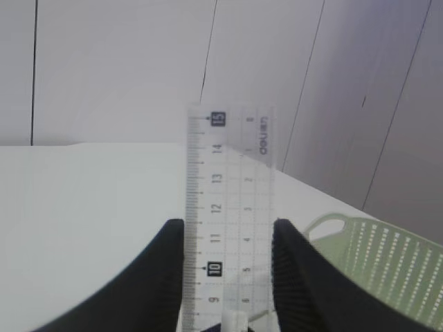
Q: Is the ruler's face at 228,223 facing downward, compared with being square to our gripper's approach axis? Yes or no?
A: no
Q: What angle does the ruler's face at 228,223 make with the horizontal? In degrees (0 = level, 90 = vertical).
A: 72 degrees
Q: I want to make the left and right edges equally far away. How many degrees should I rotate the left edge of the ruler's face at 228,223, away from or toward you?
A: turn it away from me by 5 degrees
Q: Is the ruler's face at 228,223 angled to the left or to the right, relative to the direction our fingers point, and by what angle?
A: to the right by 4 degrees
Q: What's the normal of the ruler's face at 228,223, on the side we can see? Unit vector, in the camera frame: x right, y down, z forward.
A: [0.06, -0.01, -1.00]
